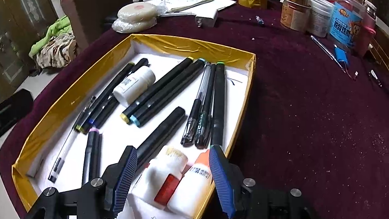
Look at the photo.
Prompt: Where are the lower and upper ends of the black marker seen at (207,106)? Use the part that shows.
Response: (199,148) and (213,64)

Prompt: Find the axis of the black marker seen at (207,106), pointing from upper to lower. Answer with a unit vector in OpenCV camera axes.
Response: [-0.17, 0.80, -0.58]

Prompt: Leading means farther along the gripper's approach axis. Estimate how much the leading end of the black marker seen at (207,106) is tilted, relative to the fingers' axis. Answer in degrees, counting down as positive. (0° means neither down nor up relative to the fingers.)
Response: -40

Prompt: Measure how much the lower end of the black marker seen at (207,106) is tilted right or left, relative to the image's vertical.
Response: 9 degrees left

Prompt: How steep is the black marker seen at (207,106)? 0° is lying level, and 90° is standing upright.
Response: 1 degree

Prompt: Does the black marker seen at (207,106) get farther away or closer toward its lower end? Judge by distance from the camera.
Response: closer

